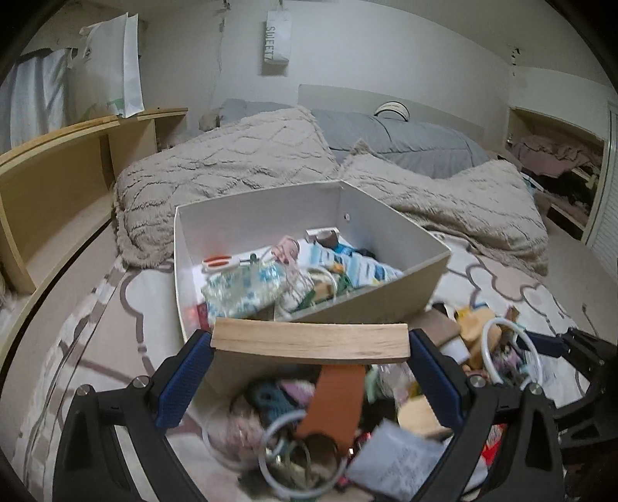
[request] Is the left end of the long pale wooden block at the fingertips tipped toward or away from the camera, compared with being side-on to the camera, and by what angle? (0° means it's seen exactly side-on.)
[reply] 3 degrees away from the camera
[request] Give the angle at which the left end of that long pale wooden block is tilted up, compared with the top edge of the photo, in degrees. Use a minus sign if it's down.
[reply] 4
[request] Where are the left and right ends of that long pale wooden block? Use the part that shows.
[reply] 212,331 and 410,345
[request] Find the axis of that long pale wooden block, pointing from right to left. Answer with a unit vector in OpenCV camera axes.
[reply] [-1.00, -0.04, 0.08]
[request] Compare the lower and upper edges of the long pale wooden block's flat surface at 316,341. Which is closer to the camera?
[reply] the lower edge
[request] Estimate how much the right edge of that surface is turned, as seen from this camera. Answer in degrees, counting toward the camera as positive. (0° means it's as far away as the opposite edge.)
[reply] 1
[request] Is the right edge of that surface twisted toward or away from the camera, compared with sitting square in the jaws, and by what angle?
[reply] 4 degrees toward the camera
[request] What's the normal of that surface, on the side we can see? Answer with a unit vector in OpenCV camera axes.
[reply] [-0.04, -0.60, -0.80]
